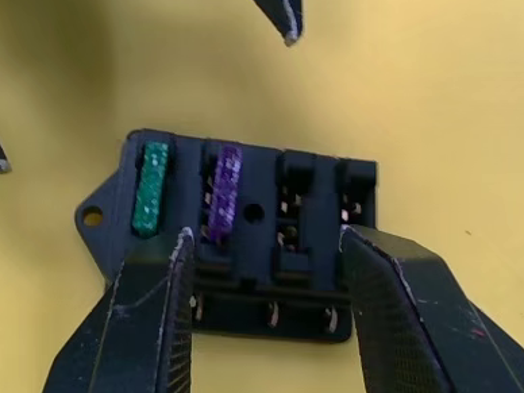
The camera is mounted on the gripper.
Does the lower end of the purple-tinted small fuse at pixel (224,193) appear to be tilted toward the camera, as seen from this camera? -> Yep.
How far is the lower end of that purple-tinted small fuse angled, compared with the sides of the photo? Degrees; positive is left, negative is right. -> 8
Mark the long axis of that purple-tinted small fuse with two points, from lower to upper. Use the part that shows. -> (218,241) and (231,144)
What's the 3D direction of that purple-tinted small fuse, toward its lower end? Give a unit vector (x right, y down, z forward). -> (-0.11, 0.96, -0.27)
